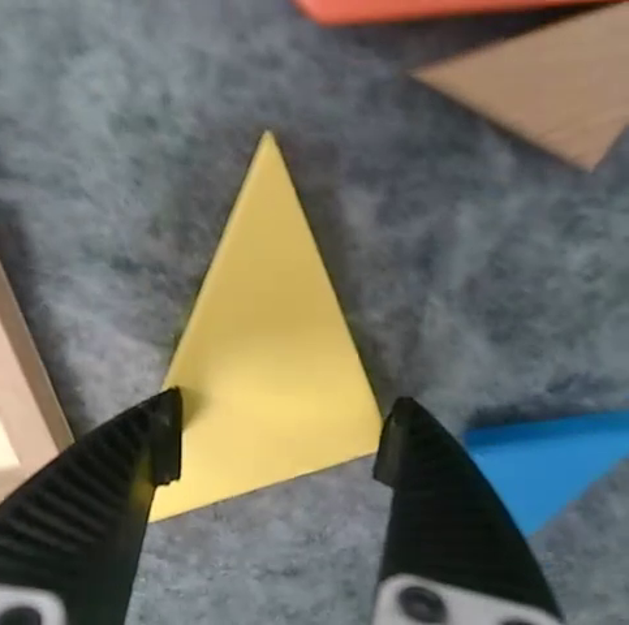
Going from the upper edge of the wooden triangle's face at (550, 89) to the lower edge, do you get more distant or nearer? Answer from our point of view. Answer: More distant.
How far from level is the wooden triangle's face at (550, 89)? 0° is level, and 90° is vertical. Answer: 4°.
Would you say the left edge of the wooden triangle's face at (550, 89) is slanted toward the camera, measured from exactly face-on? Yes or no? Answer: Yes.
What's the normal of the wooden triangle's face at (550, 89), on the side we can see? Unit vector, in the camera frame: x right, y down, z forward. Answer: x=0.09, y=0.48, z=-0.87
